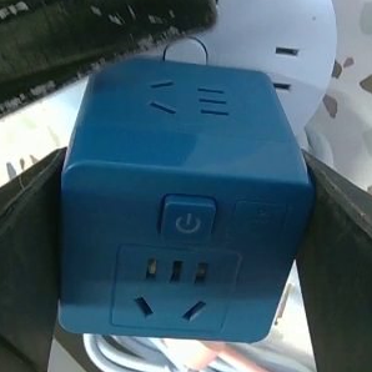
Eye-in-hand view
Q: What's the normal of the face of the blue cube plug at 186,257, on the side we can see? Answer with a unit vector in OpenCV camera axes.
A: [0.04, 0.59, -0.81]
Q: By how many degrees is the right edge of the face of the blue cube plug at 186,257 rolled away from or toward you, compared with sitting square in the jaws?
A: away from me by 2 degrees
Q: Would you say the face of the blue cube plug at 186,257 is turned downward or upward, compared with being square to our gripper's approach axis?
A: upward
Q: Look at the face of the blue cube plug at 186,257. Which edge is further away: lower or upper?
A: the lower edge
